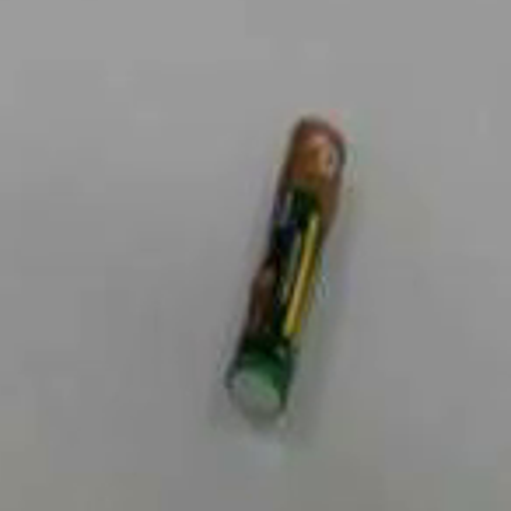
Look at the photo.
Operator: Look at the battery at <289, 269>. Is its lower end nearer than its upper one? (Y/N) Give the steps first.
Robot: Ends: lower <249, 418>; upper <327, 122>
Axis, upper to lower (right, down, forward): (-0.30, 0.78, -0.56)
Result: Y
